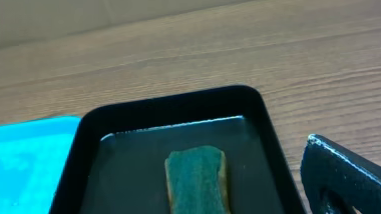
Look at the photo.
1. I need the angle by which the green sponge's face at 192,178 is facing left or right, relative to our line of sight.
9 deg left
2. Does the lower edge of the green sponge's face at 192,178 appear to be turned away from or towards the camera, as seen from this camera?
towards
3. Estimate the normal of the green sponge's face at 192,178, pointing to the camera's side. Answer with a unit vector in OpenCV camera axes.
[-0.15, -0.67, -0.72]
